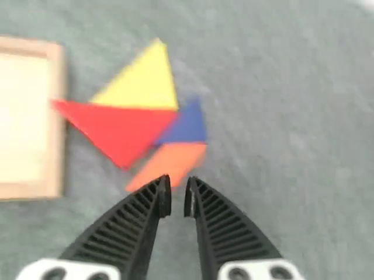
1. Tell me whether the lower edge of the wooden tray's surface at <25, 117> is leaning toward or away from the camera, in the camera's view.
Toward
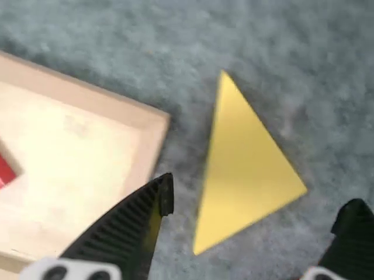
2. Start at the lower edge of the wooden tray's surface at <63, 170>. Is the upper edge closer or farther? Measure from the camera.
Closer
